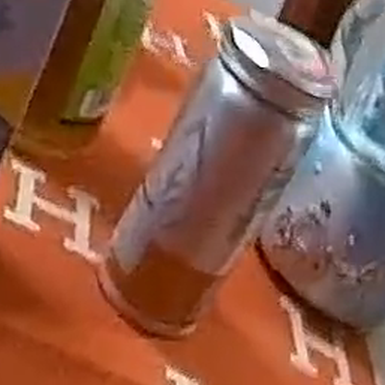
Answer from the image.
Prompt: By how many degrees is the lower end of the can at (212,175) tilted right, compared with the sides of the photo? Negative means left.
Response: -27

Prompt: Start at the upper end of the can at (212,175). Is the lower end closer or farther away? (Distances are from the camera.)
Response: farther away

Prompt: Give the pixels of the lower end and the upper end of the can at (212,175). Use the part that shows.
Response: (131,322) and (281,21)

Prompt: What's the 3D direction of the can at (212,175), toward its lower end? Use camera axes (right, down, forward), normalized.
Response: x=-0.46, y=0.81, z=0.37

